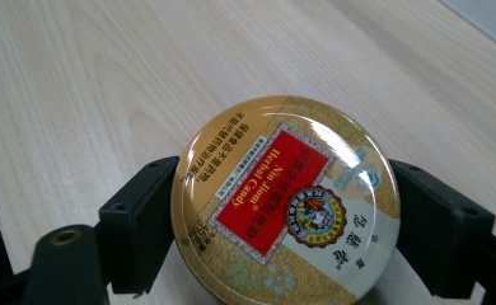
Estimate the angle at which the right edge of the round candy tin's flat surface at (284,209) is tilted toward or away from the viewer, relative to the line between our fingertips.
3 degrees toward
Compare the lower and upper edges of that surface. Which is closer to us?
lower
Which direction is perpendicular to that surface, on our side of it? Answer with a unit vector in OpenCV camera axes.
(-0.05, -0.35, -0.94)
